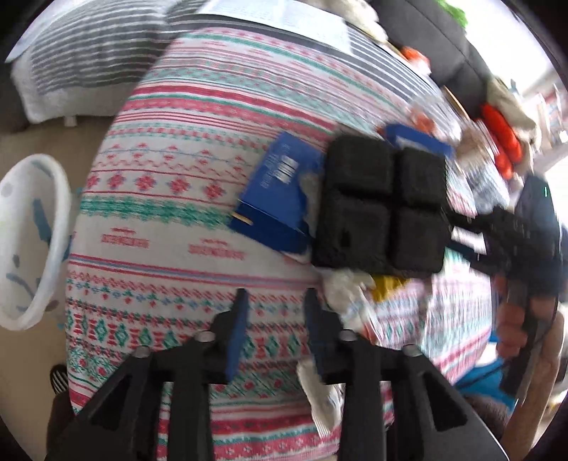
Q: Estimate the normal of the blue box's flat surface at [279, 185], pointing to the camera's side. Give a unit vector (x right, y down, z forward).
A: (0.37, -0.34, -0.86)
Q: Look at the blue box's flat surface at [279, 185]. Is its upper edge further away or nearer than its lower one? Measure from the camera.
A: further away
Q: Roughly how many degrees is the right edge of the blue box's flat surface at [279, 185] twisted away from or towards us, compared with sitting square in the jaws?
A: 20 deg away from us
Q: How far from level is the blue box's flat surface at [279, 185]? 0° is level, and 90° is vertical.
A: 2 deg
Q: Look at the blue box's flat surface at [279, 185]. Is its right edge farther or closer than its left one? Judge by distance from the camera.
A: farther
